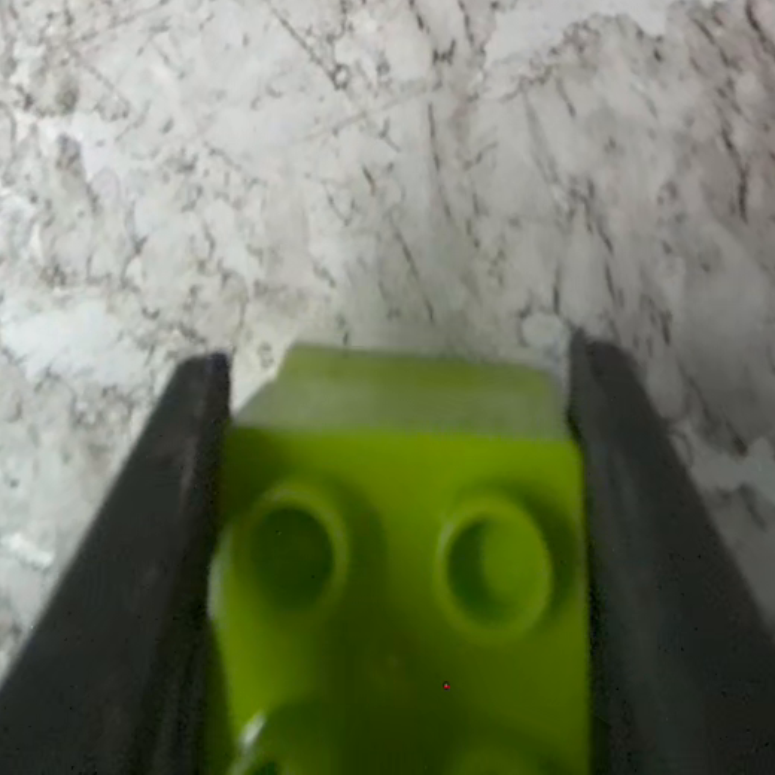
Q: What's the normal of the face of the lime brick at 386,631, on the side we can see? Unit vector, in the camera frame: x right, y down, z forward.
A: x=-0.03, y=0.19, z=-0.98
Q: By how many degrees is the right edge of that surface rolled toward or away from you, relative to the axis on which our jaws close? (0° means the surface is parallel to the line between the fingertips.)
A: toward by 2°
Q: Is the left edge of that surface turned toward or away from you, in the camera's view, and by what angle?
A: away by 2°
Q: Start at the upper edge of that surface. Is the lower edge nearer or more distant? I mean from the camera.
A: more distant
